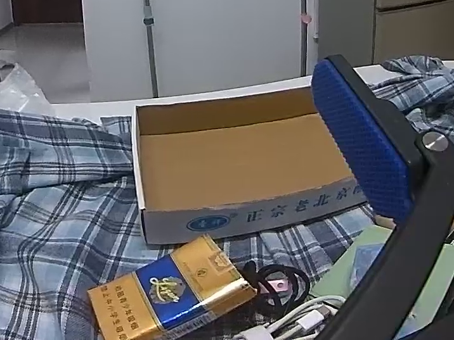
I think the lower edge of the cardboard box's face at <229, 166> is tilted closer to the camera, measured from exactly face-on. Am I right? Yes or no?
yes
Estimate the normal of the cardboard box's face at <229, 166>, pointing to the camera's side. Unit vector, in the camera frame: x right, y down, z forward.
(0.03, -0.80, -0.60)
